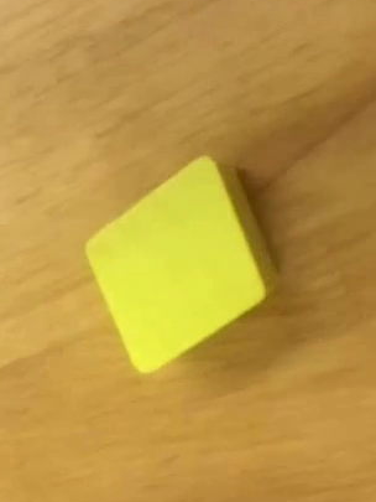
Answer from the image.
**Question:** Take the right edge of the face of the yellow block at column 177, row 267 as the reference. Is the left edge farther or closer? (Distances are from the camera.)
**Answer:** Farther

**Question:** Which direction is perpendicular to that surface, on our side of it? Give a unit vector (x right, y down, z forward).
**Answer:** [-0.17, 0.07, -0.98]

